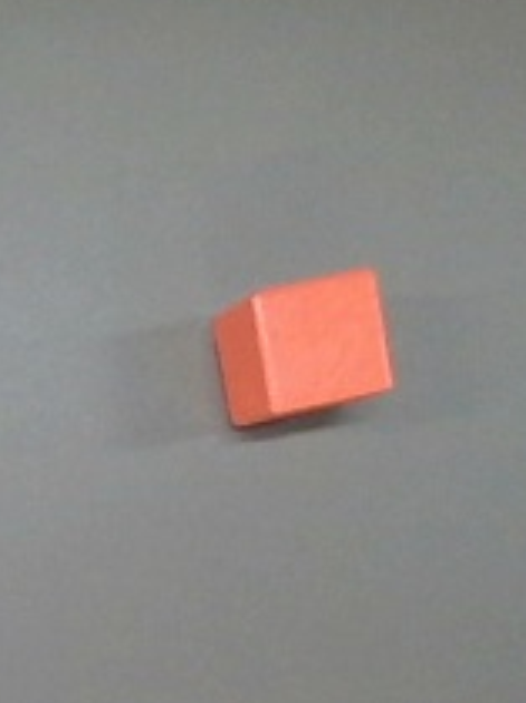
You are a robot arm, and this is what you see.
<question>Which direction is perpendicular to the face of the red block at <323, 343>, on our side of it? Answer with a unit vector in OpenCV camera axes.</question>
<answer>(0.31, -0.14, -0.94)</answer>
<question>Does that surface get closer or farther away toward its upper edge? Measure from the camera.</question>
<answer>Farther away.</answer>
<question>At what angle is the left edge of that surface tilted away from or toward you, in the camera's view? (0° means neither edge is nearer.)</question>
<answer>20° toward me.</answer>
